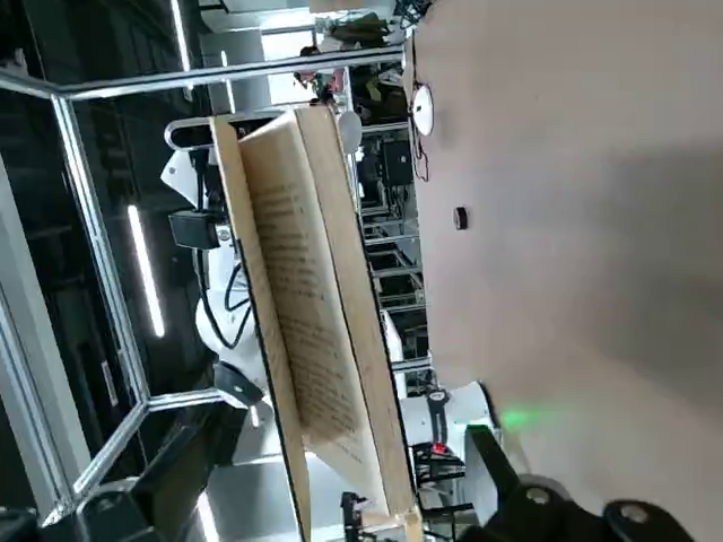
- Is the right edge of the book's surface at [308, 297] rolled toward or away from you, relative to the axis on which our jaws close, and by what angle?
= toward by 51°
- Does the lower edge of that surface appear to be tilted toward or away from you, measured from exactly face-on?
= away
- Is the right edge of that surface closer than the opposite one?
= yes
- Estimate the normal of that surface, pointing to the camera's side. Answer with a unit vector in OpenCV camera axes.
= x=-0.78, y=0.24, z=-0.58
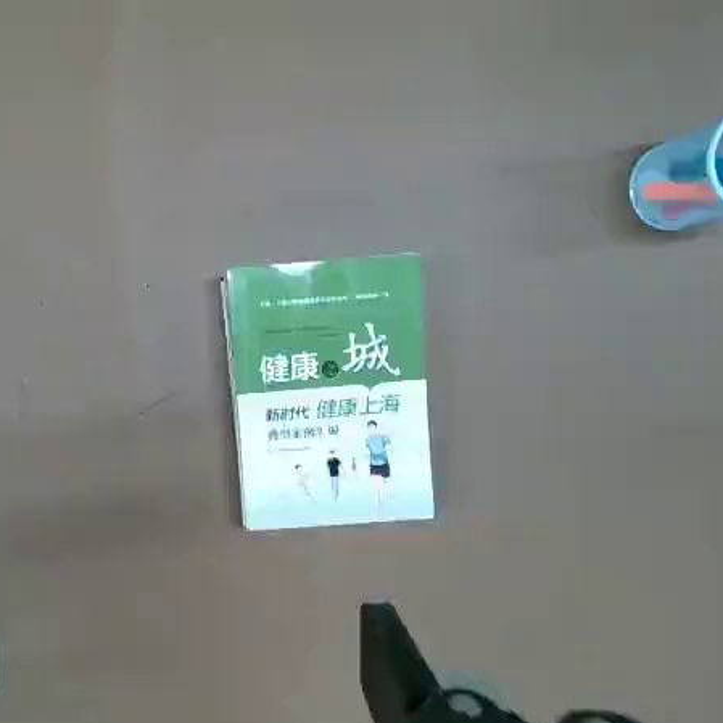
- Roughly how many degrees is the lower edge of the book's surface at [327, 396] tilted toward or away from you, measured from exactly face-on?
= away by 6°
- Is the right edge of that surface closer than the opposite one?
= no
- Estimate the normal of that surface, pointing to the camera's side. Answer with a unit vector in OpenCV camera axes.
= x=0.22, y=0.05, z=-0.97
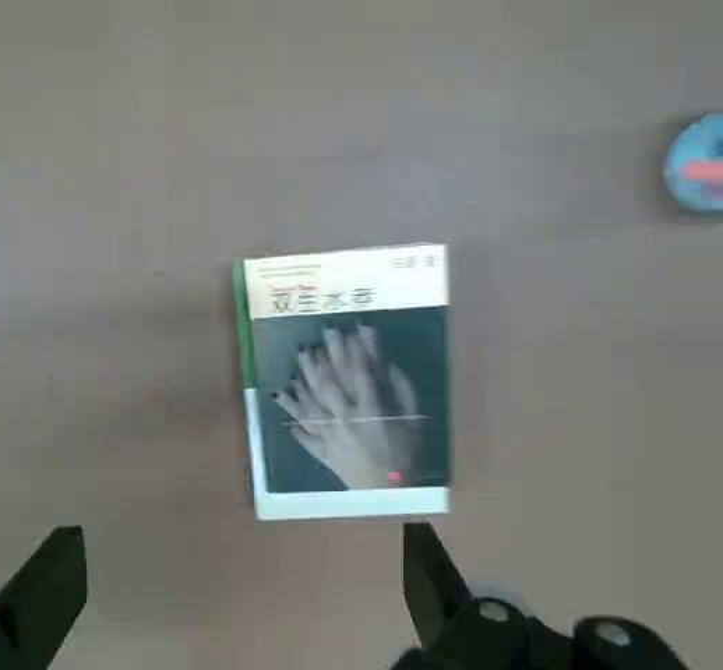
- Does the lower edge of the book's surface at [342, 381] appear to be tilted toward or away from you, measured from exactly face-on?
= away
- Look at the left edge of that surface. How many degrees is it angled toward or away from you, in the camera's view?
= toward by 1°
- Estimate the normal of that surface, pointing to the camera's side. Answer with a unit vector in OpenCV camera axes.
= x=0.05, y=0.20, z=-0.98
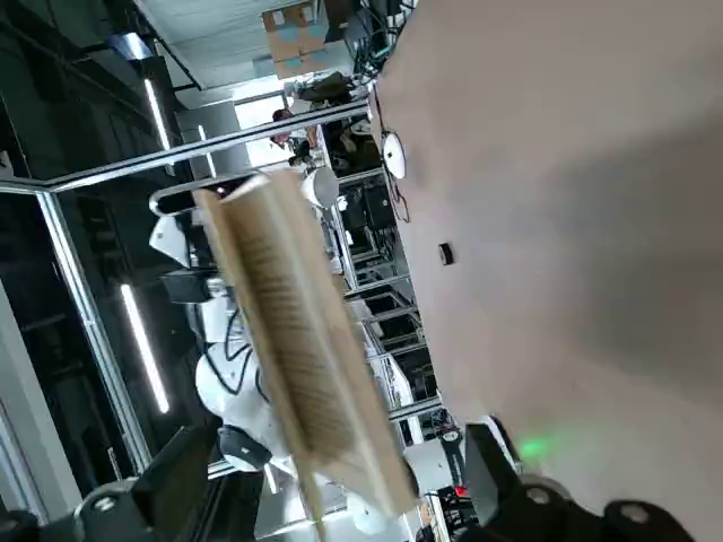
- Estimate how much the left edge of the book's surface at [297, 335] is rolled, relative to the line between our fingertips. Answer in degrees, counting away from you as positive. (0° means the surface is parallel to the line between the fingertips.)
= 42
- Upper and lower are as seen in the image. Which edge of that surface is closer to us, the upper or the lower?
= upper
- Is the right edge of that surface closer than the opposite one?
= yes
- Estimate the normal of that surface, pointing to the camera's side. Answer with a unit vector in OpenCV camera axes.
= x=-0.67, y=0.20, z=-0.71
